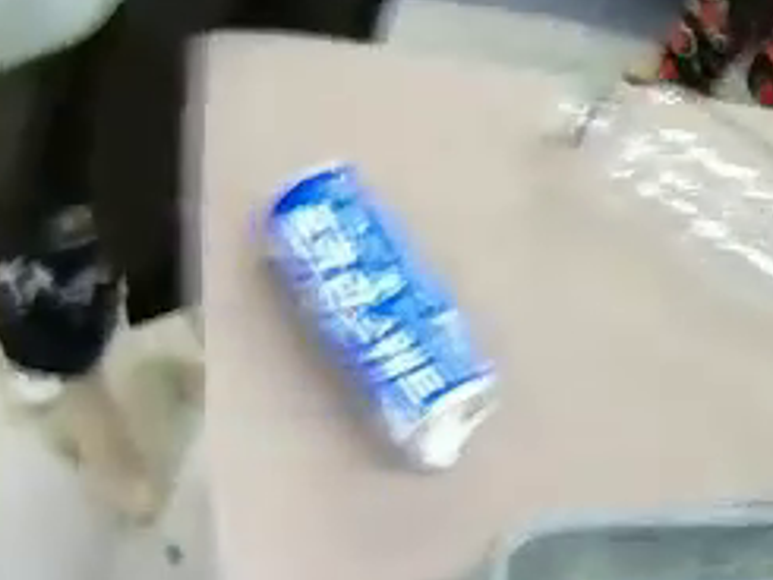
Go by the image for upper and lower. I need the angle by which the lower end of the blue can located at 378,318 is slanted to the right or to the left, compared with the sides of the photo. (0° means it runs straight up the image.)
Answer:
33° to the right.
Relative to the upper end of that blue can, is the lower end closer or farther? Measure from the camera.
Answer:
Closer.
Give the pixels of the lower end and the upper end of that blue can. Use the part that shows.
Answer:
467,453 and 293,181
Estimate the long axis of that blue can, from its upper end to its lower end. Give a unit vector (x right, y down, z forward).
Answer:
[0.51, 0.77, -0.38]
